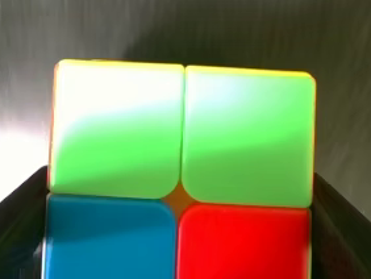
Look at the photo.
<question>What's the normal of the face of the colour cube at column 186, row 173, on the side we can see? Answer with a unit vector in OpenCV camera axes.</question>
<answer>x=0.03, y=0.05, z=-1.00</answer>
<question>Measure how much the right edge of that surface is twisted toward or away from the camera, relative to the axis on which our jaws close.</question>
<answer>away by 1 degree</answer>
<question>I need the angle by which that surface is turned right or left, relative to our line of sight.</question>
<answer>right by 2 degrees</answer>
